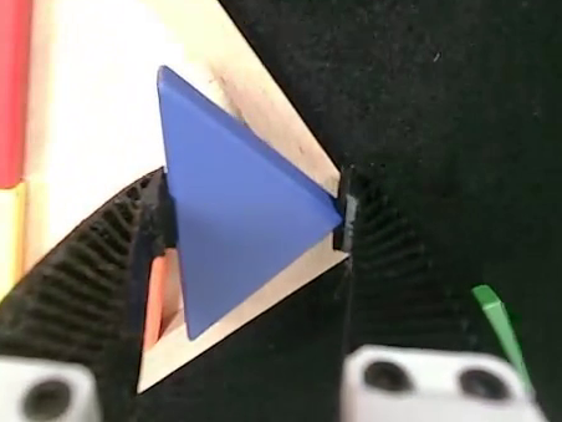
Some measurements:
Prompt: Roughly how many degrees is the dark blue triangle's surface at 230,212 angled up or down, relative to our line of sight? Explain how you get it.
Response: Normal (right, down, forward): (0.07, 0.44, -0.90)
Result: Down by 26 degrees.

